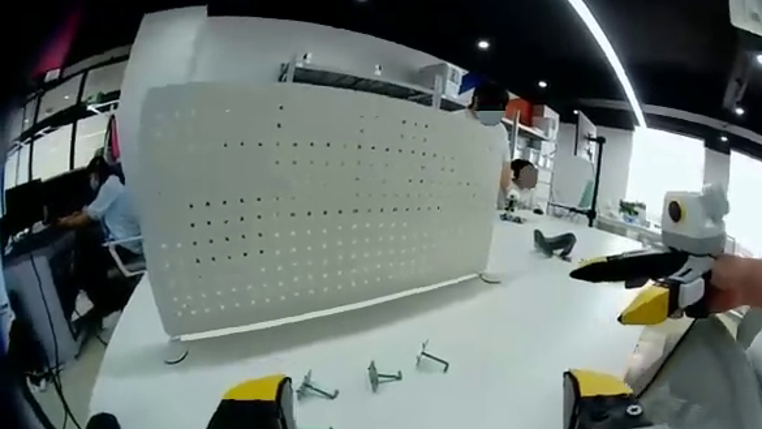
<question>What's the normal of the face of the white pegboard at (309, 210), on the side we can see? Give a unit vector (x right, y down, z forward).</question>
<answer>x=0.49, y=0.20, z=-0.85</answer>
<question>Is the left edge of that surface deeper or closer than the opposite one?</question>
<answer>Closer</answer>
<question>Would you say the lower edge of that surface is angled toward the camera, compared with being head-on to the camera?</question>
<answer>No</answer>
